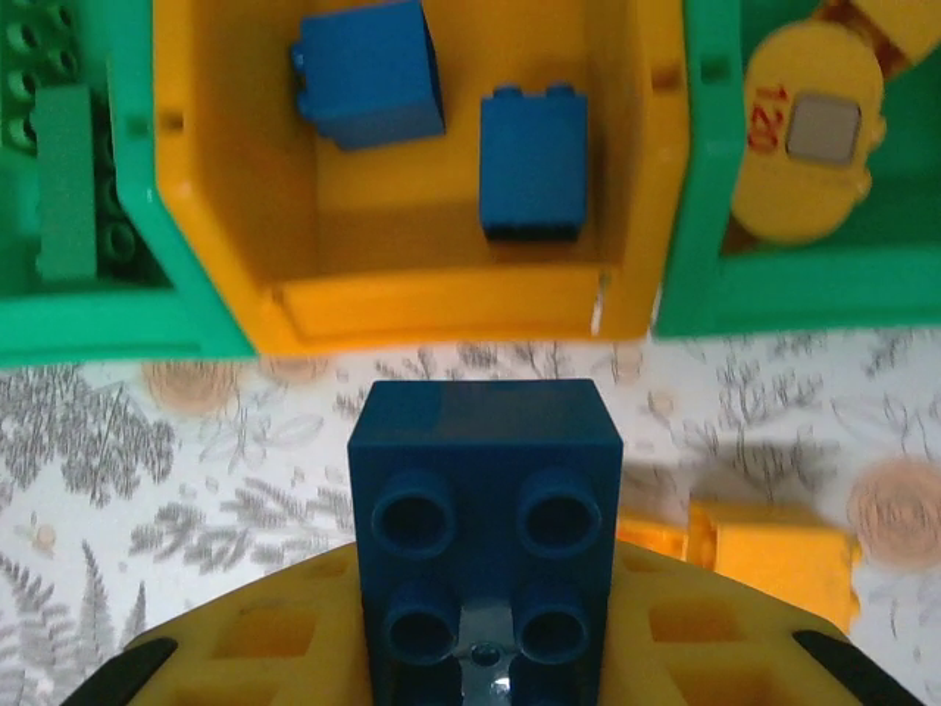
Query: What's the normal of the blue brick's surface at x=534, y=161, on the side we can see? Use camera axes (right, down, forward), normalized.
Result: (-0.14, -0.01, -0.99)
